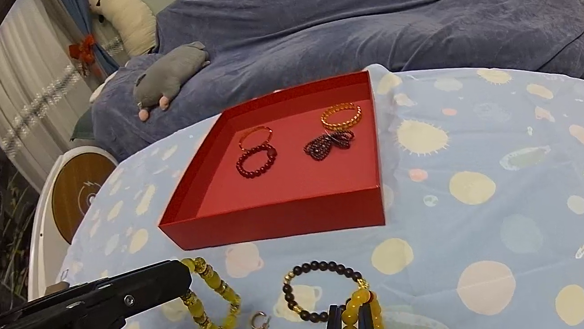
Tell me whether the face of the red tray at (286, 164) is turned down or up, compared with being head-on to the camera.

Up

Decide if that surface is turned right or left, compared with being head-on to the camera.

Left

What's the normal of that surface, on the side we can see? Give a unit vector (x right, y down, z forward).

(-0.37, -0.72, -0.59)

